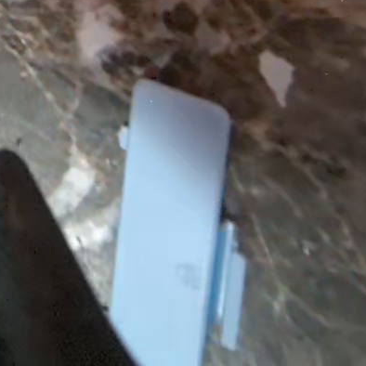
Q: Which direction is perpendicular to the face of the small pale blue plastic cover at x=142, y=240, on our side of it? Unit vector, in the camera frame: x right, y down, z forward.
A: (-0.32, 0.37, -0.87)
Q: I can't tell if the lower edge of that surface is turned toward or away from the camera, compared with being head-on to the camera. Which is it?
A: Away from the camera.
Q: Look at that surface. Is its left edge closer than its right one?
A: No.
